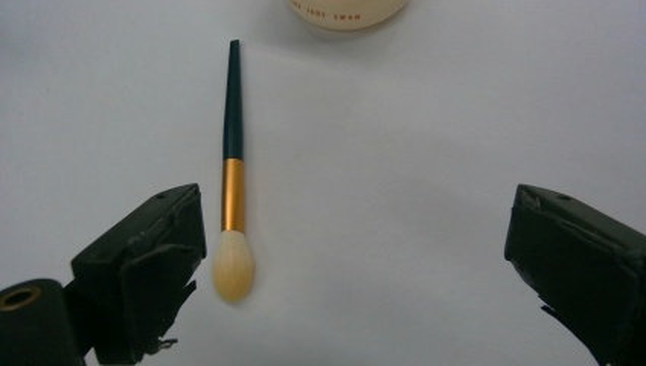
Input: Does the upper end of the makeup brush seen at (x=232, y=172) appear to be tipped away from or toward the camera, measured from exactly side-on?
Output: Away from the camera.
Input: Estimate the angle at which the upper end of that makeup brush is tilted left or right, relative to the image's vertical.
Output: 0°.
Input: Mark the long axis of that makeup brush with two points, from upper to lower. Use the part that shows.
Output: (x=233, y=40) and (x=232, y=301)
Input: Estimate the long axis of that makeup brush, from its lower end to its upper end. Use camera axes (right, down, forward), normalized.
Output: (-0.09, -0.93, 0.36)
